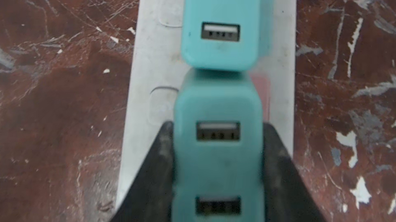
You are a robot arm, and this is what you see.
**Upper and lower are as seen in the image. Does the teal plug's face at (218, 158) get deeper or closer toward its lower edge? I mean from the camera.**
Deeper

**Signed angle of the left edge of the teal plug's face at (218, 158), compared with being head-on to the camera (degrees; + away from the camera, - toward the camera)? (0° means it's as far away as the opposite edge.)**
0

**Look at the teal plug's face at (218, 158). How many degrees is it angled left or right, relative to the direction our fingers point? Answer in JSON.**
{"direction": "left", "degrees": 2}

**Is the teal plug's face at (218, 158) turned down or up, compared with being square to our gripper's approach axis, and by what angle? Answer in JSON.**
{"direction": "up", "degrees": 39}

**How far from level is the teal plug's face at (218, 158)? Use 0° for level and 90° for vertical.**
2 degrees

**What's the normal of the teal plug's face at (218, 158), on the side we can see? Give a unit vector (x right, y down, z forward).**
(-0.07, 0.20, -0.98)

